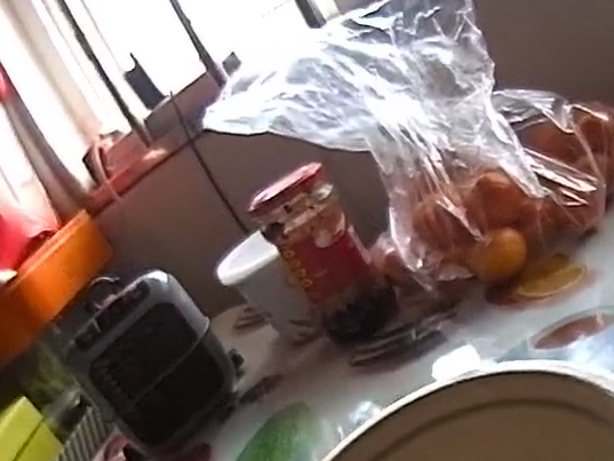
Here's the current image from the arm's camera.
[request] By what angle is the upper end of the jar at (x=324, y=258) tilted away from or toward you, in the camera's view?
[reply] 15 degrees toward.
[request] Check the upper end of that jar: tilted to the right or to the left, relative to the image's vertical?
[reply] Left.
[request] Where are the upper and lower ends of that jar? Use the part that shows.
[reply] (x=279, y=178) and (x=372, y=337)
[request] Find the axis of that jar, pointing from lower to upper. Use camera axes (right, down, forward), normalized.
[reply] (-0.51, -0.84, -0.21)
